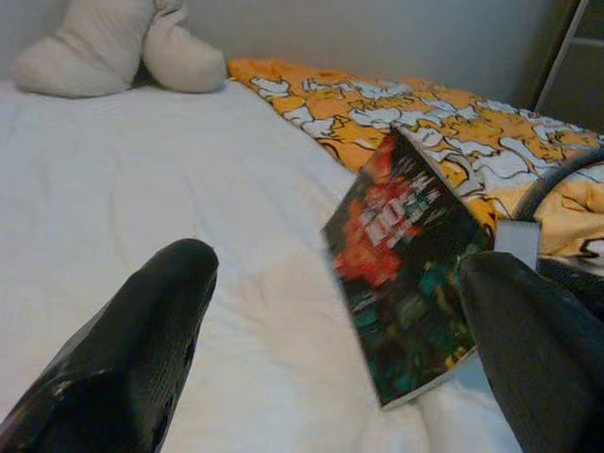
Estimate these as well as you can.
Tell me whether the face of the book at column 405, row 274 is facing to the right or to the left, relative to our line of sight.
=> Left
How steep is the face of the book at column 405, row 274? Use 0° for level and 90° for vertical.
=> 70 degrees
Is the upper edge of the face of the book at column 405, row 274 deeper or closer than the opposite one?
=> Deeper
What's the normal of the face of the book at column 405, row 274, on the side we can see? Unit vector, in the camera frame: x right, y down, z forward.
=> (-0.87, -0.22, -0.43)
